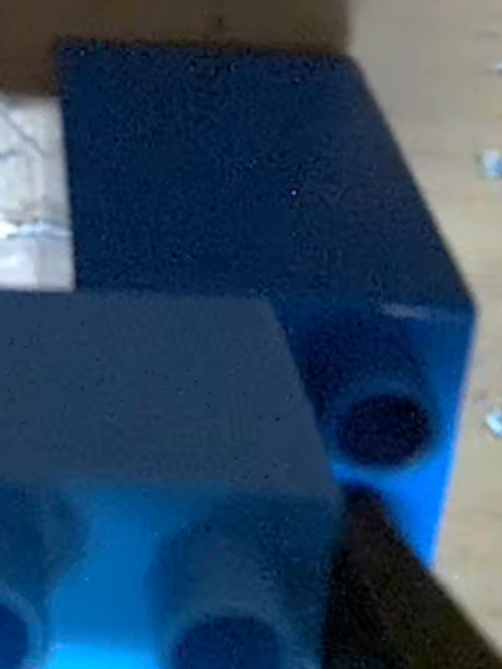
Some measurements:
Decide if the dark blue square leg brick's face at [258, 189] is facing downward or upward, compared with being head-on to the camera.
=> Up
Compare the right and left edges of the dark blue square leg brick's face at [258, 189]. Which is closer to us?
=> Left
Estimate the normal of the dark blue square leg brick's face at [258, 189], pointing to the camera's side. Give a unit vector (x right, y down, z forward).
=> x=0.10, y=-0.80, z=-0.59
